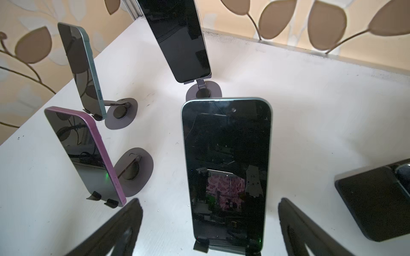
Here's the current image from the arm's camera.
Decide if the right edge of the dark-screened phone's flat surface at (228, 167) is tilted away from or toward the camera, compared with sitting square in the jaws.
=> Toward the camera.
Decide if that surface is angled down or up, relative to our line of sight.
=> Down.
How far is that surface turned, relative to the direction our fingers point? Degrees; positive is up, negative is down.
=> 7
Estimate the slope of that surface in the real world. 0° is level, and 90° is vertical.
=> 46 degrees.
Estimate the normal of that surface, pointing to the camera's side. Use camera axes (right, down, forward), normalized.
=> x=-0.24, y=0.35, z=-0.91
